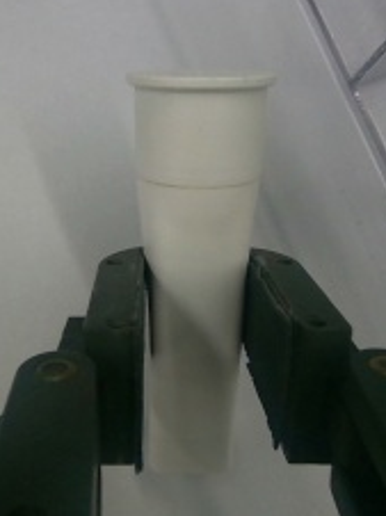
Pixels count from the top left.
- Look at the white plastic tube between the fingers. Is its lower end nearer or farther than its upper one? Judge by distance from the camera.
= Farther.
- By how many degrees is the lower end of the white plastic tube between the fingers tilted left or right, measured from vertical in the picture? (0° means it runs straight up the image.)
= 1° left.
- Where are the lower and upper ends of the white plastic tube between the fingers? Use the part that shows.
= (194,473) and (199,73)
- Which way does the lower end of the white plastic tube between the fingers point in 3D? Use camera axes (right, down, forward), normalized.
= [-0.01, 0.92, 0.39]
